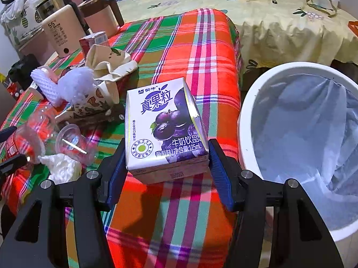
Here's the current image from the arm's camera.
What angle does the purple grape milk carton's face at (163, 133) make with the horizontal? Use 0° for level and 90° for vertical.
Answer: 6 degrees
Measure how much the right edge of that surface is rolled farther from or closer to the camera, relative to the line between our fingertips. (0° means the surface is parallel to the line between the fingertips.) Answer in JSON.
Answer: {"direction": "closer", "degrees": 10}
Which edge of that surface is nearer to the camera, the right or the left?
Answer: The right edge
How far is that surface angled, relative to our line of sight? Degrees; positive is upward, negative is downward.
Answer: 30
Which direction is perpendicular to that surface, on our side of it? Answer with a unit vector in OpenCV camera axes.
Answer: (-0.10, -0.48, -0.87)
